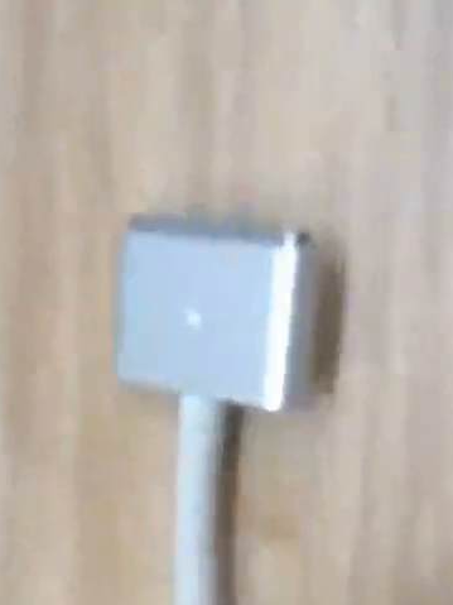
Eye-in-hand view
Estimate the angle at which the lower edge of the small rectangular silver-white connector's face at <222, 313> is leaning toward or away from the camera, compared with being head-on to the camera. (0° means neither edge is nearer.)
2° away

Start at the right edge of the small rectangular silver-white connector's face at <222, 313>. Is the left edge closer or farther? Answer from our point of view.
farther

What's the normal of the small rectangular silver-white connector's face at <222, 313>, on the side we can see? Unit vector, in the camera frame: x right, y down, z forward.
(-0.44, 0.02, -0.90)

